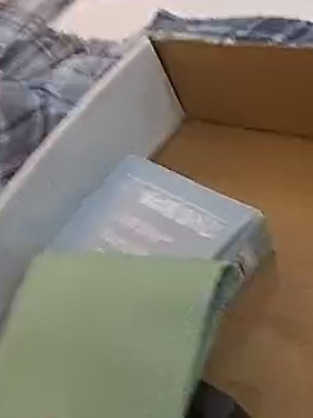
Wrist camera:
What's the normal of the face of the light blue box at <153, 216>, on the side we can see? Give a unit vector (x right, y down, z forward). x=-0.37, y=-0.67, z=-0.65
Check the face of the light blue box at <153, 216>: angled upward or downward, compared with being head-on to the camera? up
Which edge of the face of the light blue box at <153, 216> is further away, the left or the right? left
